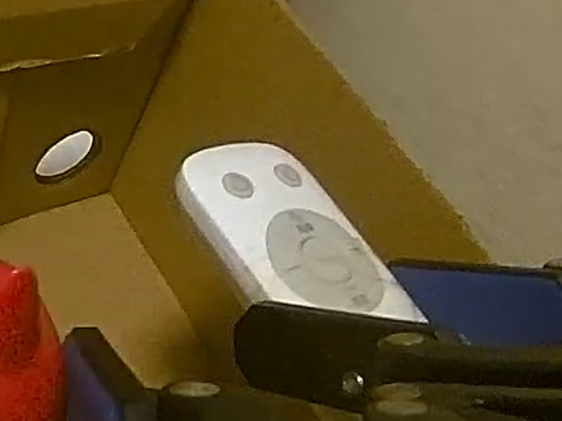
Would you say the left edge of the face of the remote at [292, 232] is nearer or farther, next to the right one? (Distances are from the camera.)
nearer
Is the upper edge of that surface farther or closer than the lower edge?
farther
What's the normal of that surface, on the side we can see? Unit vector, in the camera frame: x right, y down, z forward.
x=0.41, y=-0.67, z=-0.62
